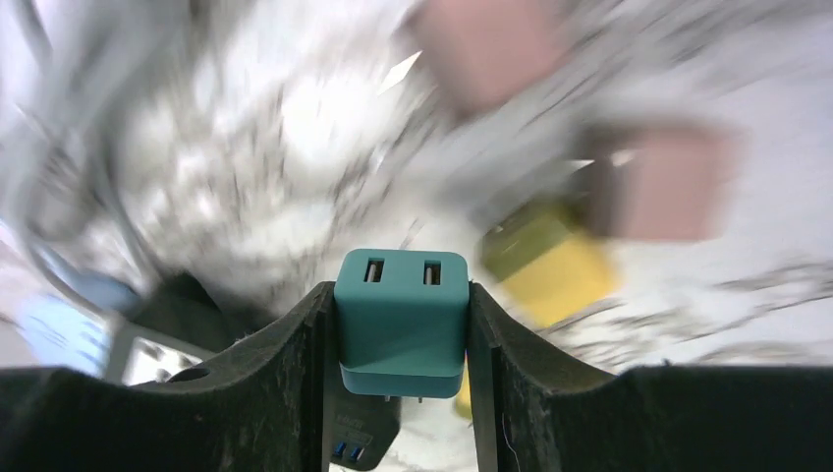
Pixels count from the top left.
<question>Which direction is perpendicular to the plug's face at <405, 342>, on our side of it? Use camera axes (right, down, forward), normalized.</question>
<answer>(-0.04, 0.38, -0.93)</answer>
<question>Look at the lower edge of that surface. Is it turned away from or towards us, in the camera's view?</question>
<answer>Away.</answer>
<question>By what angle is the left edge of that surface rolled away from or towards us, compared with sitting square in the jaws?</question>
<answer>2 degrees away.</answer>
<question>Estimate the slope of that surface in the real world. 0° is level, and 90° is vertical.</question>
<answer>14 degrees.</answer>
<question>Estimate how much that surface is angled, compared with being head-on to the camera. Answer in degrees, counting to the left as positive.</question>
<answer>4</answer>
